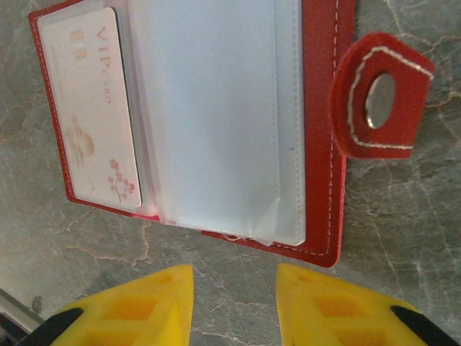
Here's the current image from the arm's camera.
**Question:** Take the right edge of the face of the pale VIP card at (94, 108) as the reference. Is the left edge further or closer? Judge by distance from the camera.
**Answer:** further

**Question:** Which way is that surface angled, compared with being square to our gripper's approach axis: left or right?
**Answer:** left

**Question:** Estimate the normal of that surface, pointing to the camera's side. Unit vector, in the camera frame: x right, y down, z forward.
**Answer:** (-0.51, 0.26, -0.82)

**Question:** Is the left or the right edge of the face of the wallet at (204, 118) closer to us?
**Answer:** the right edge

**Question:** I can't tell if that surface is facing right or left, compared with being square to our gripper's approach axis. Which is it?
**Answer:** left

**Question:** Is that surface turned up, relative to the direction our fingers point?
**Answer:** yes

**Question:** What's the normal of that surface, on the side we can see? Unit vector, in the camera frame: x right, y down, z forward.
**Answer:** (-0.48, 0.27, -0.84)

